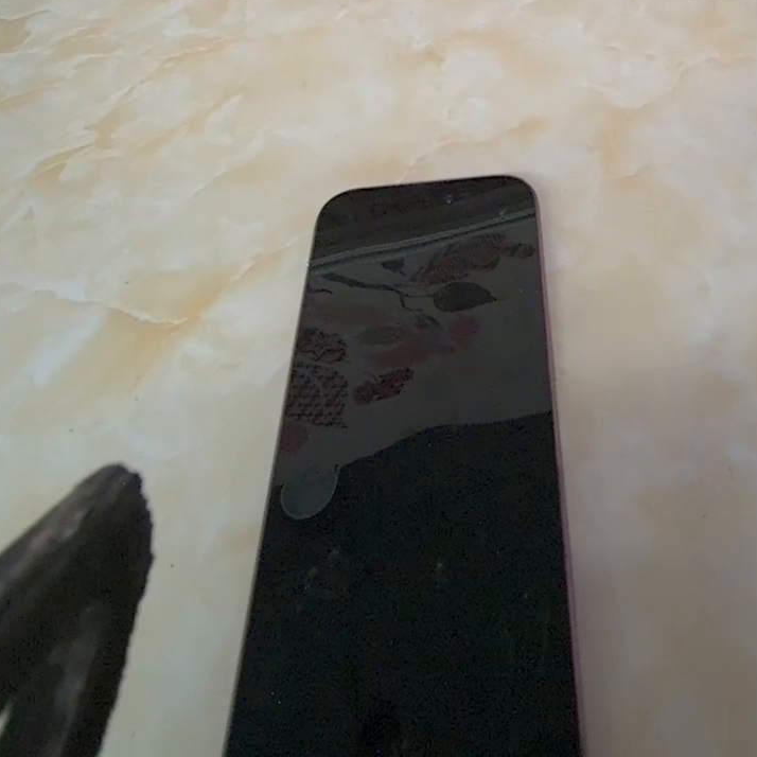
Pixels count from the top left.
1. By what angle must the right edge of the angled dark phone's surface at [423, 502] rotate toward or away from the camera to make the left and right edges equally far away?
Turn it away from the camera by 11°.
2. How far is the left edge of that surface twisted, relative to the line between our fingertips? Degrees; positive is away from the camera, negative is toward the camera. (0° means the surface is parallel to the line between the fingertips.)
7
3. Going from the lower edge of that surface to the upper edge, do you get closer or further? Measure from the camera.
Further.
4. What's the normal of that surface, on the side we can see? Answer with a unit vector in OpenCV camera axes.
x=-0.23, y=-0.44, z=-0.87
